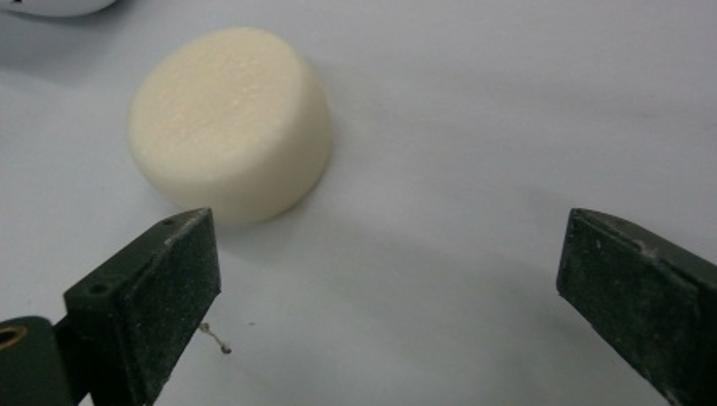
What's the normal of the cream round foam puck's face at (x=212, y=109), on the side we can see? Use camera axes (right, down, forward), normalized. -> [-0.16, -0.36, -0.92]
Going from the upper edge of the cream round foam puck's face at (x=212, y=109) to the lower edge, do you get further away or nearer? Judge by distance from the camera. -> nearer
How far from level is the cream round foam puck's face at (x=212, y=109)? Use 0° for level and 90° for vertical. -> 2 degrees
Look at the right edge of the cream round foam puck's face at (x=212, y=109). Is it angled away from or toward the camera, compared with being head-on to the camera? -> toward the camera
